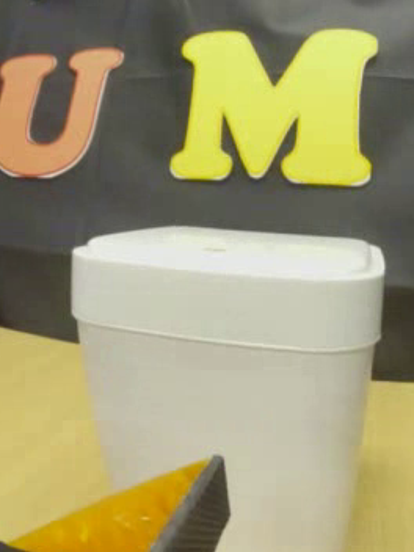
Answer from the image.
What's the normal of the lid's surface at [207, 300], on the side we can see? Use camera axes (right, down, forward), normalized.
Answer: (-0.33, 0.17, -0.93)
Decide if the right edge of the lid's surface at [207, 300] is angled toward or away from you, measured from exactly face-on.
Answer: toward
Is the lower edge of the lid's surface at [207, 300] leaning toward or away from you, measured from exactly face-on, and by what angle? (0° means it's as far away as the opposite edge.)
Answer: 14 degrees away
